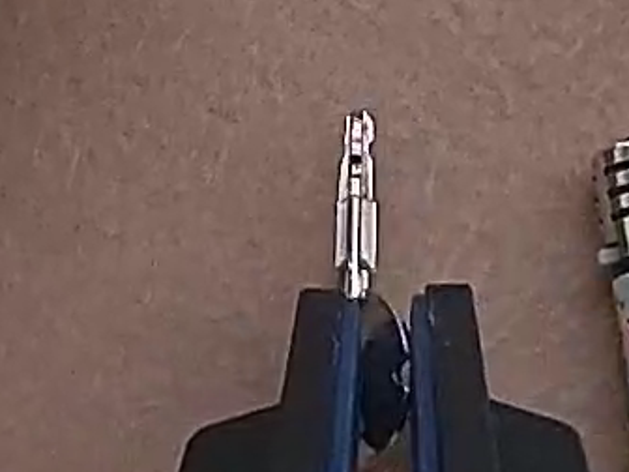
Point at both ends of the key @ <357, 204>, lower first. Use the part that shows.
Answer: <355, 298> and <358, 109>
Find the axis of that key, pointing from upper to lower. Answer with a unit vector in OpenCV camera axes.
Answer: x=-0.03, y=0.94, z=-0.35
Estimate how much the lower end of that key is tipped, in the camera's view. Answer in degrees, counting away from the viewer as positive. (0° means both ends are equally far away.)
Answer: -22
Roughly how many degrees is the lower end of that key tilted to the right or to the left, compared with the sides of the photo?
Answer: 1° to the left.
